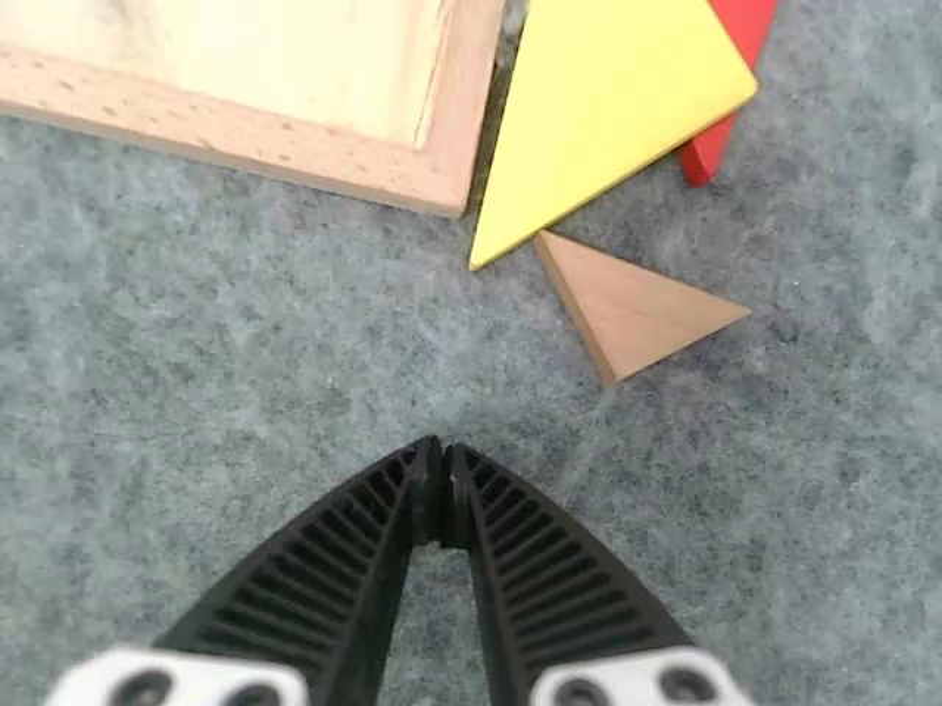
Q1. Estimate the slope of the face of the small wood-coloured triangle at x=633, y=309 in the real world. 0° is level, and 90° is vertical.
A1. 3 degrees

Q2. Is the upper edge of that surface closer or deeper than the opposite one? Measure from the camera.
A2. Deeper

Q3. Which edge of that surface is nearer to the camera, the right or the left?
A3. The left edge

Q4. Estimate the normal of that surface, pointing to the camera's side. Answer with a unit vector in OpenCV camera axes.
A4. (0.16, -0.11, -0.98)

